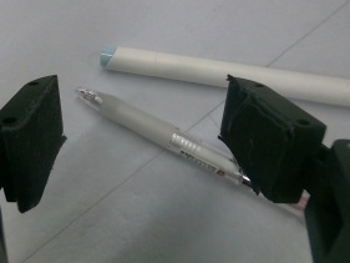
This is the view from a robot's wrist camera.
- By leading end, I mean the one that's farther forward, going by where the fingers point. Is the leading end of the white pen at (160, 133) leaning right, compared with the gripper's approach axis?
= no
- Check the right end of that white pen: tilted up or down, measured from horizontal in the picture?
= down
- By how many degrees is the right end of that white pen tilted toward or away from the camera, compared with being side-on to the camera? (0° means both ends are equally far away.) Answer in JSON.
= {"direction": "toward", "degrees": 3}
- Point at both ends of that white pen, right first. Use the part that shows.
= (251, 181) and (77, 89)
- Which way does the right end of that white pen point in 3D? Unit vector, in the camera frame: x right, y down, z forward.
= x=0.88, y=0.47, z=0.00
